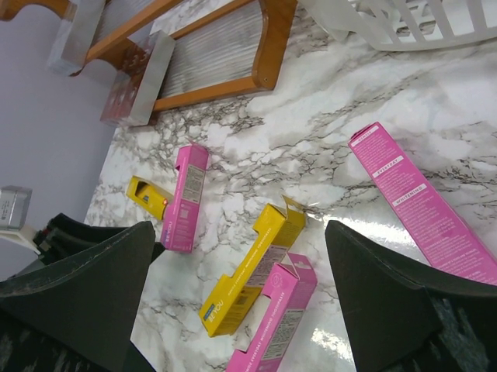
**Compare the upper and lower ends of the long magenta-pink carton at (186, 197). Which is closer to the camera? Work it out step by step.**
Ends: lower (176, 251); upper (195, 143)
Axis, upper to lower (right, down, forward): x=-0.13, y=0.96, z=-0.24
Result: lower

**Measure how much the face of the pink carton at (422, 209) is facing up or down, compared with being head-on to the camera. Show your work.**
Normal (right, down, forward): x=-0.64, y=-0.30, z=-0.71
Result: 14 deg up

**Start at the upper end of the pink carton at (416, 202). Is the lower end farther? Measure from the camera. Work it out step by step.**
Ends: lower (483, 289); upper (360, 129)
Axis, upper to lower (right, down, forward): x=0.29, y=0.76, z=-0.58
Result: no

